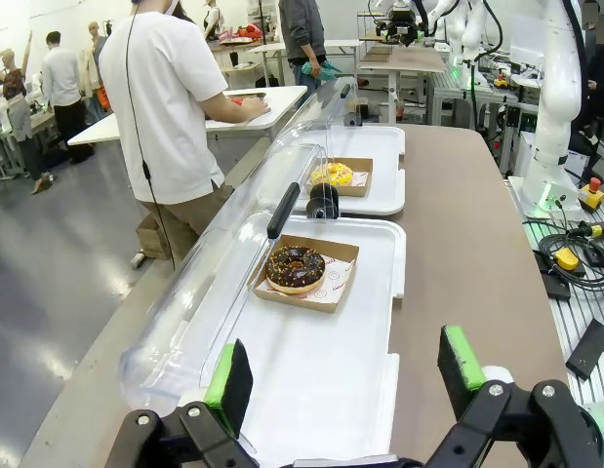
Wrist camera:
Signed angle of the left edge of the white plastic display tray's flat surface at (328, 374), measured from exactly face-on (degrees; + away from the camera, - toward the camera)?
2
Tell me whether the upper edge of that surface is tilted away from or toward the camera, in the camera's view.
Away
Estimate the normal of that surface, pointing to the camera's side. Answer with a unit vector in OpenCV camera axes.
x=-0.09, y=-0.79, z=-0.60
